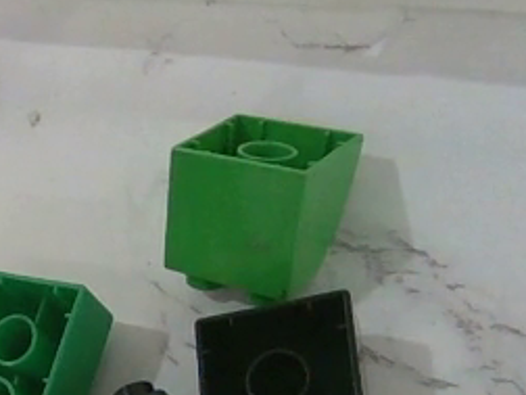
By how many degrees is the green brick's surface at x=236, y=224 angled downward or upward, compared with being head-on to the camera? 21° downward
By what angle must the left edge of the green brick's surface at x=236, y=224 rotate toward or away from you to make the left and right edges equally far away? turn it 26° toward me
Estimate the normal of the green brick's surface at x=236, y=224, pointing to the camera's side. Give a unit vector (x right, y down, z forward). [-0.40, 0.30, -0.87]
